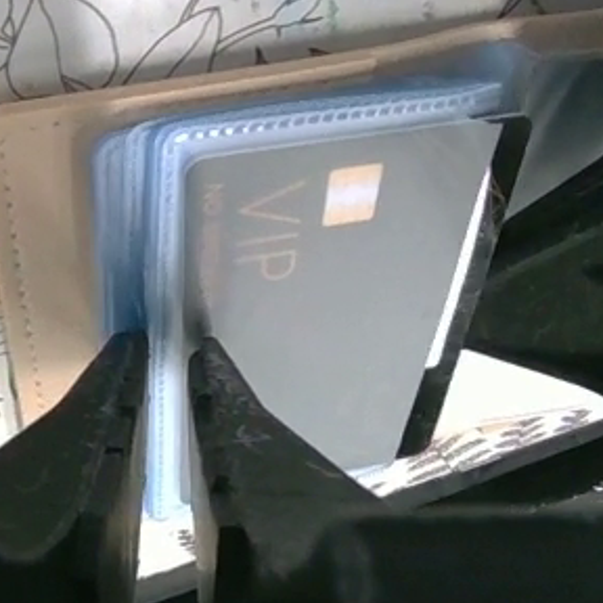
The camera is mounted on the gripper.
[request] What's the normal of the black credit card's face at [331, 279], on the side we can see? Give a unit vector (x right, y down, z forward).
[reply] x=0.38, y=0.65, z=-0.65
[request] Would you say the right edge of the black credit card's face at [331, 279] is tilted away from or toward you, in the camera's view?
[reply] away
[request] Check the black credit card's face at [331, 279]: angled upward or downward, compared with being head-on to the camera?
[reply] down
